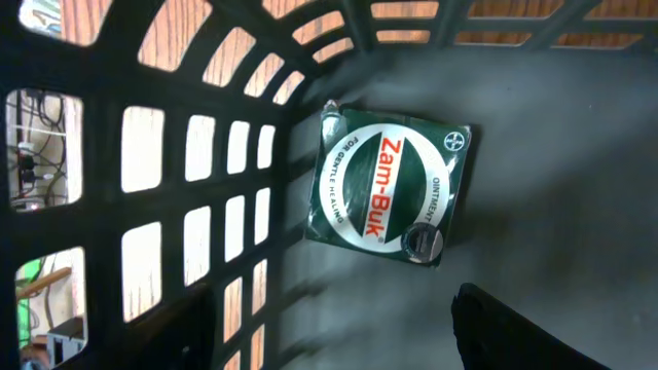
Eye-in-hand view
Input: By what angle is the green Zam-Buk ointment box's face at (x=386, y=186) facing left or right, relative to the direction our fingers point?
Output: 9 degrees left
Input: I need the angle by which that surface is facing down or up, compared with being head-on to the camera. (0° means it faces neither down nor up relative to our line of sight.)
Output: 7 degrees down
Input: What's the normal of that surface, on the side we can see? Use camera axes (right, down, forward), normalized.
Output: x=-0.15, y=0.12, z=-0.98
